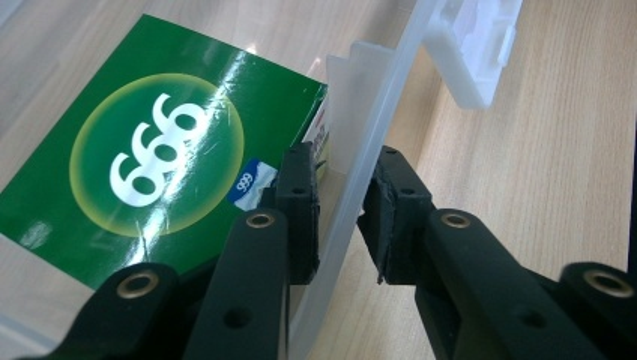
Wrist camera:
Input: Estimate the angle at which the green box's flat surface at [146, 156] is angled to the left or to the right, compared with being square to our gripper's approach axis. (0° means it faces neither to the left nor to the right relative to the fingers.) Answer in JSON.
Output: {"direction": "left", "degrees": 2}
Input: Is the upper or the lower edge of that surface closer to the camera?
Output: the lower edge
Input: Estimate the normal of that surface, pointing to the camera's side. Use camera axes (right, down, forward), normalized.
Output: (-0.03, -0.29, -0.96)
